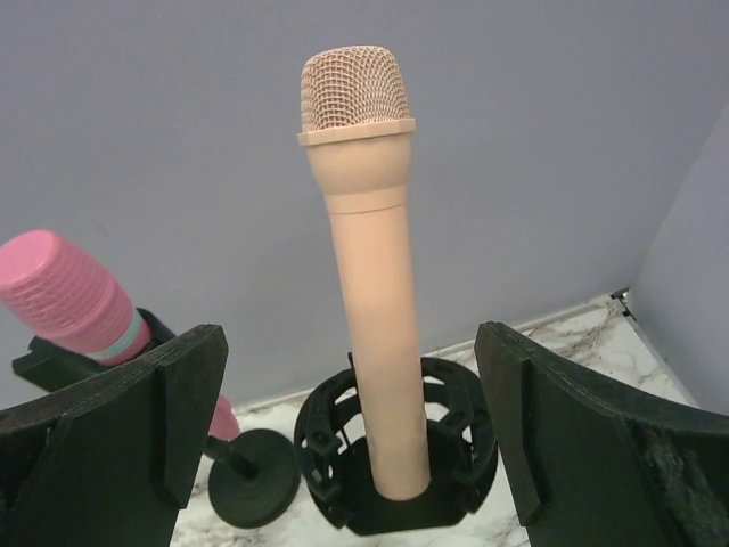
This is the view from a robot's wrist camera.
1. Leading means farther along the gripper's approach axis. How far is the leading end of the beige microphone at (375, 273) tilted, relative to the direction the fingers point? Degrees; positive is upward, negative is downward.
60
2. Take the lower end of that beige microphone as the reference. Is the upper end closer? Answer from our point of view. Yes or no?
Yes.
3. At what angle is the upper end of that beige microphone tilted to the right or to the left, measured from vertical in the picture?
Left by 7°.
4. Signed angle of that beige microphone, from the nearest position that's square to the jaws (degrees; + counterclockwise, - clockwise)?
8
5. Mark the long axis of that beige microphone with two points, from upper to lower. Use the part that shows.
(346, 47) and (405, 499)
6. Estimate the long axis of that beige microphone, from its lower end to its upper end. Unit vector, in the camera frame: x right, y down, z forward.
[-0.13, -0.94, -0.33]
